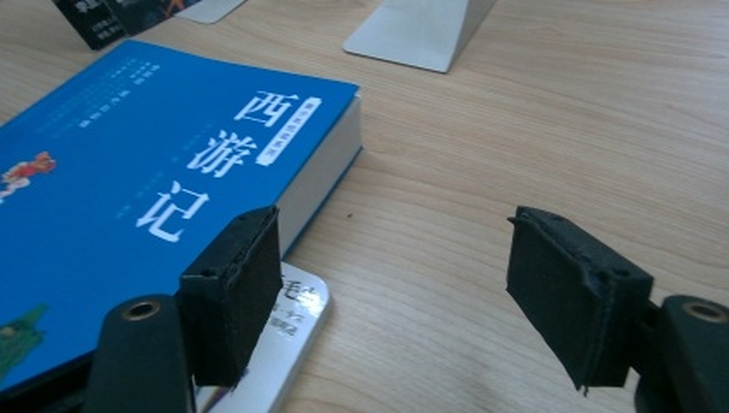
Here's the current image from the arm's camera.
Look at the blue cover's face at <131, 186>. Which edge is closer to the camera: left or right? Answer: The right edge.
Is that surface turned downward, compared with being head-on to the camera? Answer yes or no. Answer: No.
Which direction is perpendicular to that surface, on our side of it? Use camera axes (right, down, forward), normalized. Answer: [-0.12, -0.59, -0.80]
